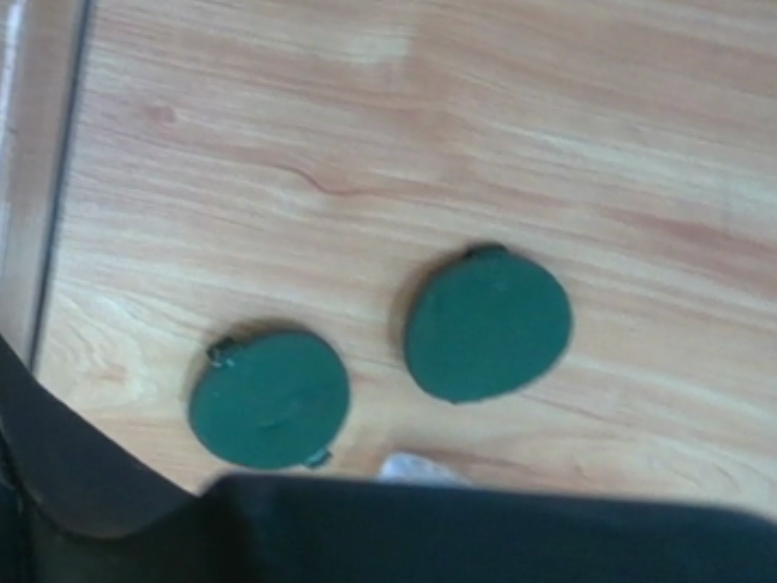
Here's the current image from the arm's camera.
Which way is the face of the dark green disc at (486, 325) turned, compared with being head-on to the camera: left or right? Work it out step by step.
Normal (right, down, forward): (0.42, 0.34, -0.84)
Result: Right
